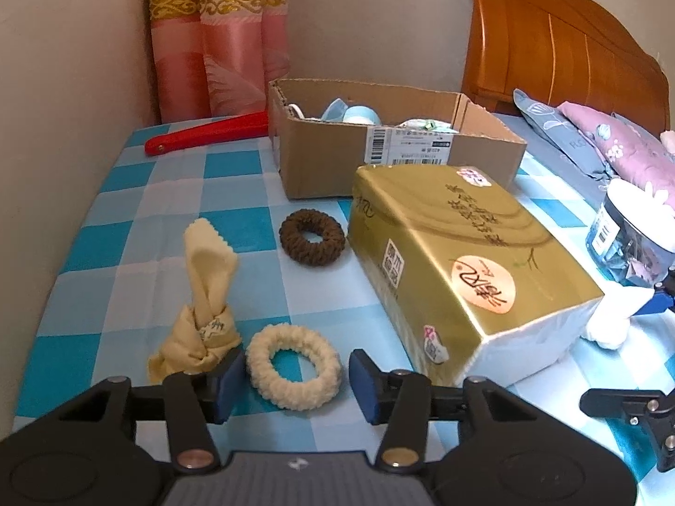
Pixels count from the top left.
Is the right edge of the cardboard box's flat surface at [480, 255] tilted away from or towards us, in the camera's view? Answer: Away from us.
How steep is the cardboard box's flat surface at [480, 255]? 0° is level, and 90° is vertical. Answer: 1°.
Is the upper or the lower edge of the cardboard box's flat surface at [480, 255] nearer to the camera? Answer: The lower edge.
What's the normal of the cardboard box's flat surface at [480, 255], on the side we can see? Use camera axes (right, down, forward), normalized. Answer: x=0.08, y=-0.76, z=-0.65
